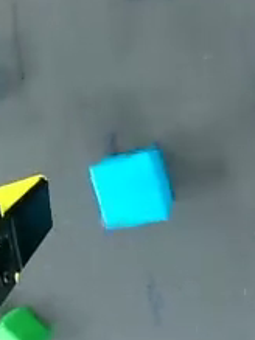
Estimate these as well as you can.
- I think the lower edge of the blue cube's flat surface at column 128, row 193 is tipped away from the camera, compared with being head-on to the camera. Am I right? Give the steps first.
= Normal (right, down, forward): x=-0.22, y=0.20, z=-0.96
Result: yes
